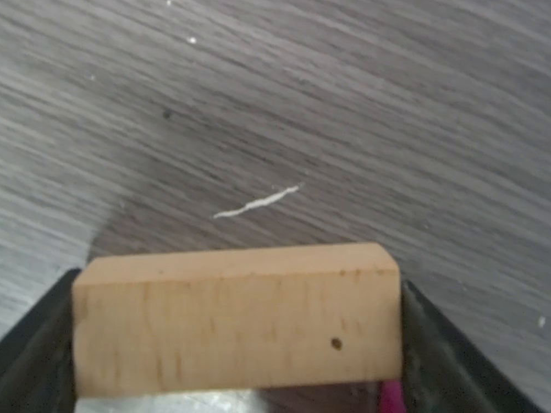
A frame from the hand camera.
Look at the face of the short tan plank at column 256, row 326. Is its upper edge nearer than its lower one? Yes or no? Yes
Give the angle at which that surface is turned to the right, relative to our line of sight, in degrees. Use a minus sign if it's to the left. 5
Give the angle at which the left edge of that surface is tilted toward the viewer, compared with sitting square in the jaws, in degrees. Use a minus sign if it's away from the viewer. 3
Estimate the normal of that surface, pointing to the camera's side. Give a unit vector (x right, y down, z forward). [0.12, 0.24, -0.96]
